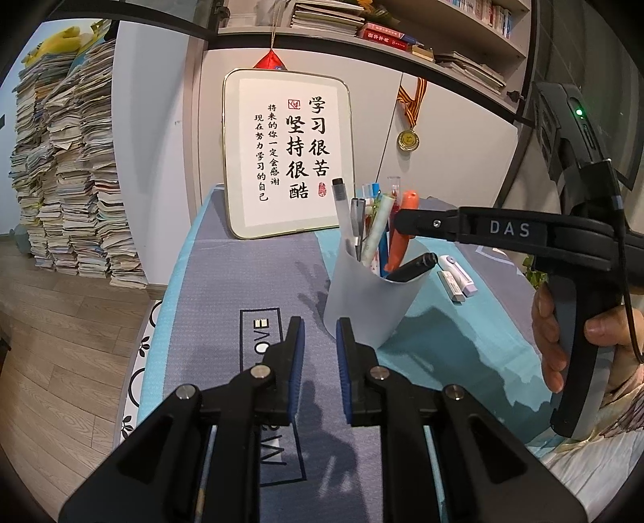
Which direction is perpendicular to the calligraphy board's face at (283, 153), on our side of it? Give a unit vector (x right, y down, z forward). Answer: [0.46, 0.23, -0.86]
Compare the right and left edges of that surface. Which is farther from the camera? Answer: the right edge
